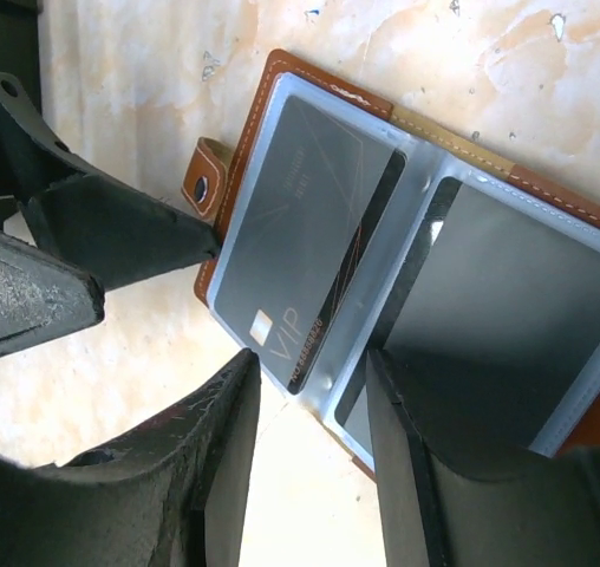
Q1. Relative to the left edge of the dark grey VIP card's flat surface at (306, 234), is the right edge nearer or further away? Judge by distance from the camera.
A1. Nearer

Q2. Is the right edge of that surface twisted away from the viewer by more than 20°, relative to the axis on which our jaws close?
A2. No

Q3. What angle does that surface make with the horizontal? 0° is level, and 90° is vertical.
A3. 1°

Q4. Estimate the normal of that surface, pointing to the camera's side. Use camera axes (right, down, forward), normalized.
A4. [-0.68, 0.05, -0.73]

